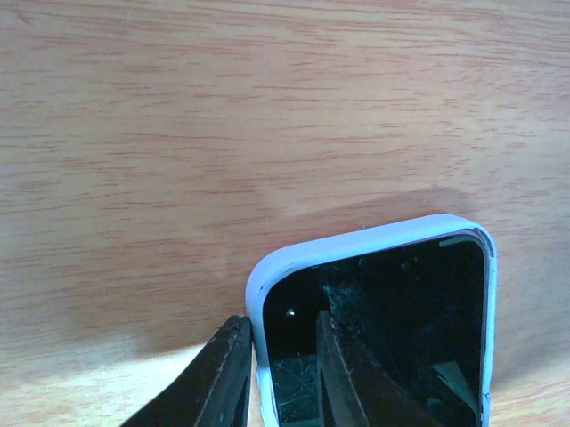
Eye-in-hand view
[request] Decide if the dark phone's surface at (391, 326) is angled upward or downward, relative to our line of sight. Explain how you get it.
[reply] Normal (right, down, forward): x=0.26, y=0.25, z=-0.93
Result: down
